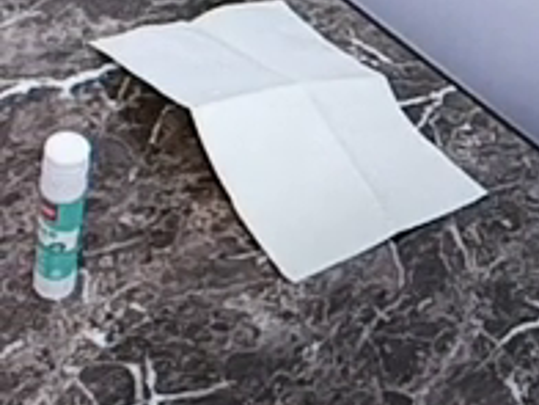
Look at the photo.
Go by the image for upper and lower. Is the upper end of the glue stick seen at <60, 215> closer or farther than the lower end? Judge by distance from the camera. Closer.
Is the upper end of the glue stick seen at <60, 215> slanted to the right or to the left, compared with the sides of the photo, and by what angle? To the right by 6°.
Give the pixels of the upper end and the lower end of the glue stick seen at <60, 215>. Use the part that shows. <70, 132> and <54, 299>
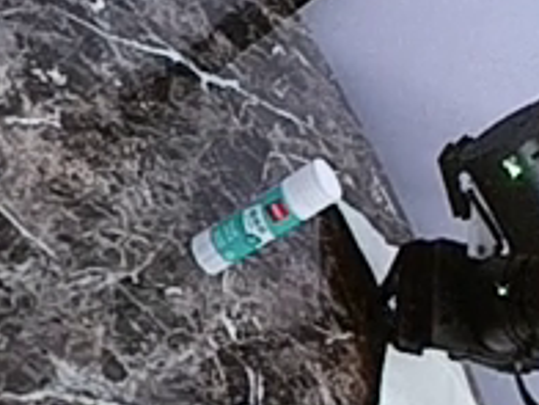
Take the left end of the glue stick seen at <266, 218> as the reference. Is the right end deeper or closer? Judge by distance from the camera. Closer.
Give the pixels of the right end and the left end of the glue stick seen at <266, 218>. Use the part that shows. <335, 174> and <197, 262>
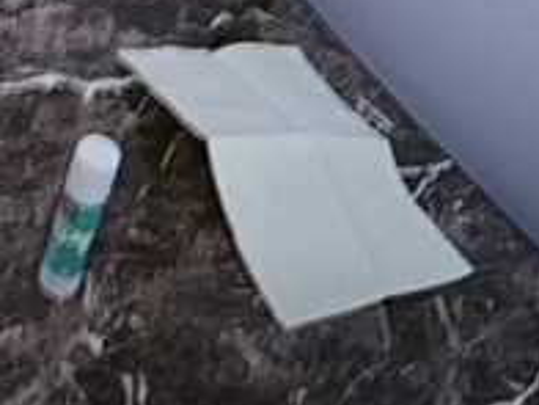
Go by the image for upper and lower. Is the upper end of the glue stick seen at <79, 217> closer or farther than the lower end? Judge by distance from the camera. Closer.
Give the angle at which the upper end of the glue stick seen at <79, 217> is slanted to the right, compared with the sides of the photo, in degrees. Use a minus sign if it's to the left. 17
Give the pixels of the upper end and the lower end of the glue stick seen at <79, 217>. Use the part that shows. <106, 136> and <55, 300>
